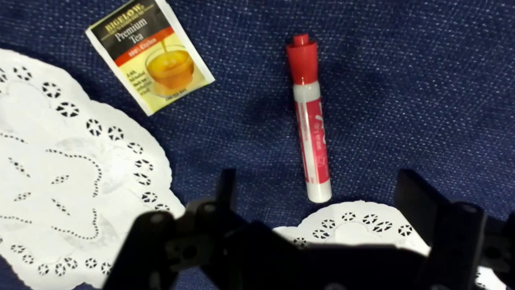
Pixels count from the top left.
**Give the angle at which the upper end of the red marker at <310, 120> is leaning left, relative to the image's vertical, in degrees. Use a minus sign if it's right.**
8

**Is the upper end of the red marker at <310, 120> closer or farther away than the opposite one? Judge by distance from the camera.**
Closer.

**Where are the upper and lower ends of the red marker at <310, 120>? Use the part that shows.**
<299, 35> and <322, 202>

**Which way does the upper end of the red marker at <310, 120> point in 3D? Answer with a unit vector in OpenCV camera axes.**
x=-0.21, y=-0.88, z=-0.42

